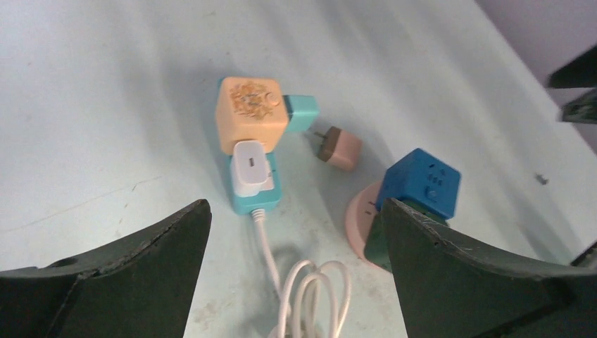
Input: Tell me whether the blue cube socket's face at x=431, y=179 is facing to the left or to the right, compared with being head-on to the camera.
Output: To the right.
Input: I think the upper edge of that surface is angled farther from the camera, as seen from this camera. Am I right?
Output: Yep.
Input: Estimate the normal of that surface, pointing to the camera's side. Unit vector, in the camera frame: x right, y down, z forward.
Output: (0.28, -0.41, -0.87)
